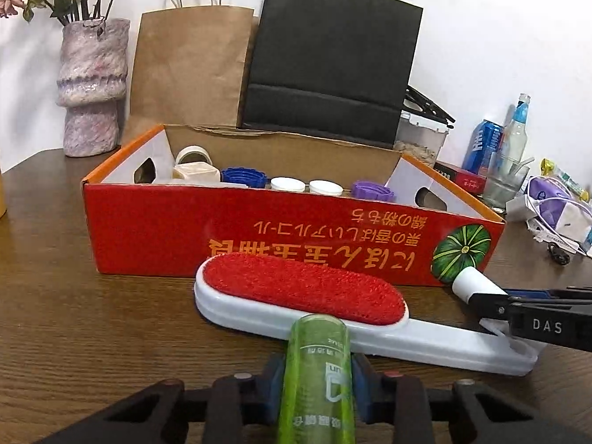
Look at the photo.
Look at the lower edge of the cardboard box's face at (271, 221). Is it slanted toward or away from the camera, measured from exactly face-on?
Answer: away
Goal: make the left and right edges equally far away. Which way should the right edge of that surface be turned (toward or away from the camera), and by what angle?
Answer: turn it 5° toward the camera
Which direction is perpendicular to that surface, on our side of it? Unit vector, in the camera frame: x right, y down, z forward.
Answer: x=0.14, y=0.48, z=-0.87
